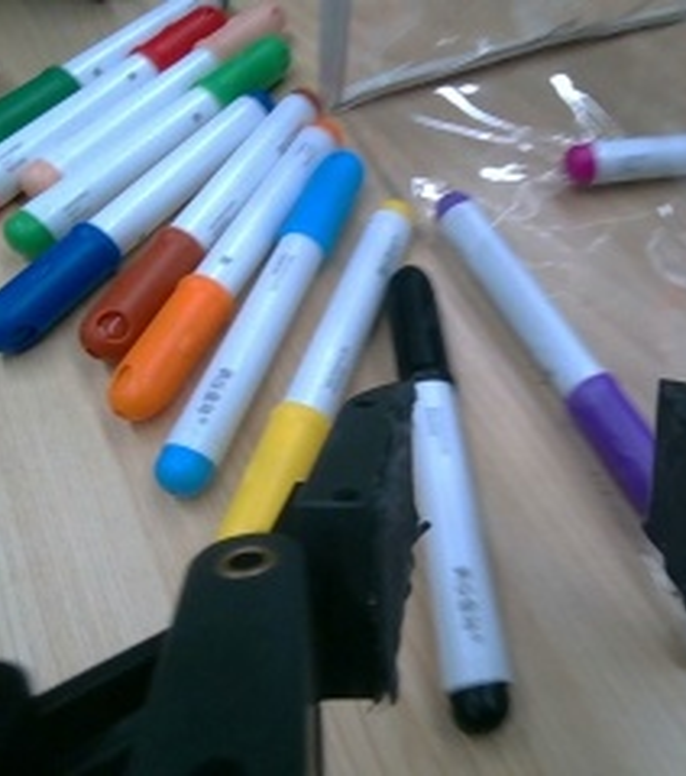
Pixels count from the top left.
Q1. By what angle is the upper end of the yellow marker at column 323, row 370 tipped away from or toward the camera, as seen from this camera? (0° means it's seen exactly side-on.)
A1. Away from the camera by 34°.

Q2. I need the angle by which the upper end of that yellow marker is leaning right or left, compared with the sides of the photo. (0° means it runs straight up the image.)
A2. Right by 25°.

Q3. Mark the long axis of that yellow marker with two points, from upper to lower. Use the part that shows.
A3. column 403, row 204 and column 242, row 543

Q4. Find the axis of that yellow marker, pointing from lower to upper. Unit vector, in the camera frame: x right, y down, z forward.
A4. x=0.34, y=-0.78, z=0.52

